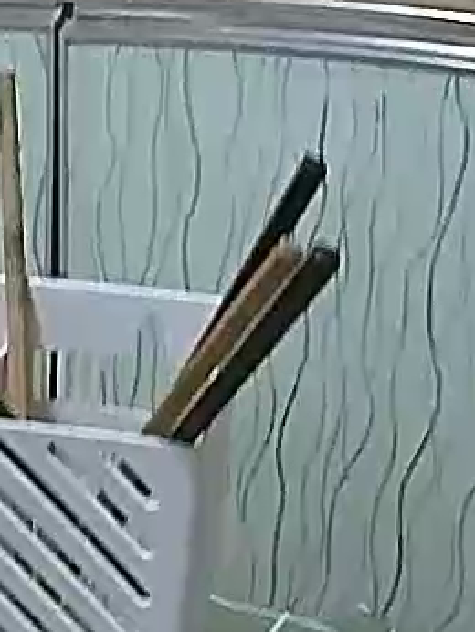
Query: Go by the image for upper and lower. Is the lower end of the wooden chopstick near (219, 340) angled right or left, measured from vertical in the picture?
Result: left
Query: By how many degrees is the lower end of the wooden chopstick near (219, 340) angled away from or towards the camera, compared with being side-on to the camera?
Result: 44° away from the camera
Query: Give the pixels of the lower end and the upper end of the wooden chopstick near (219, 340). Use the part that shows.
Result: (147, 434) and (291, 245)
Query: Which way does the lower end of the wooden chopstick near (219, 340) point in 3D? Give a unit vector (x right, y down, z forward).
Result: [-0.45, 0.59, 0.67]
